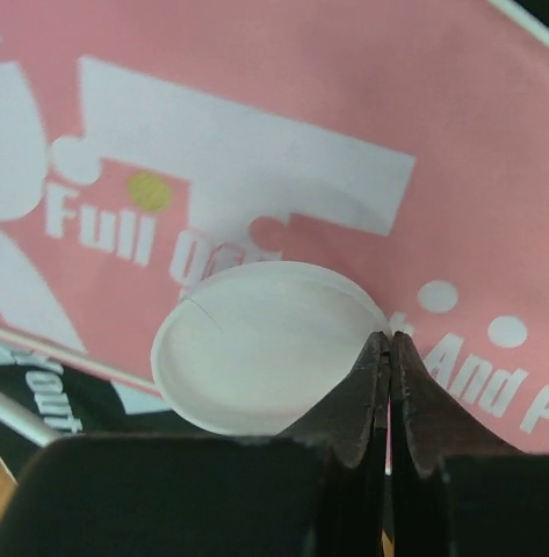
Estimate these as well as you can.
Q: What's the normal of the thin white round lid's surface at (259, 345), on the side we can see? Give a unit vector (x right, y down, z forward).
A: x=-0.08, y=0.49, z=-0.87
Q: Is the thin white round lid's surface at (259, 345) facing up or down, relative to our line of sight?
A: down
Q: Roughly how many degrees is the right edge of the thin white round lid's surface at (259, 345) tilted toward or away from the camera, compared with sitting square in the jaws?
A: away by 7 degrees
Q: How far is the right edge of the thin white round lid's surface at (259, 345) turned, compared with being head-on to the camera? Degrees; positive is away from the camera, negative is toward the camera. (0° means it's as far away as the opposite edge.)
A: -7
